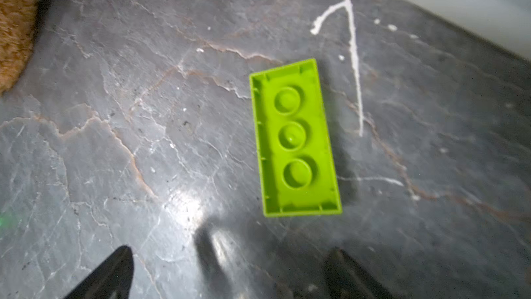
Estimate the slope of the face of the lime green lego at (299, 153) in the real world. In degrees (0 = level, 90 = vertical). 2°
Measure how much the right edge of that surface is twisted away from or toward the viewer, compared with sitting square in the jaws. toward by 22°
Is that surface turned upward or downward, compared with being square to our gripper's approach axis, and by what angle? up by 40°
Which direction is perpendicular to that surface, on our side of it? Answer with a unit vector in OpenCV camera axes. (-0.22, -0.14, -0.96)
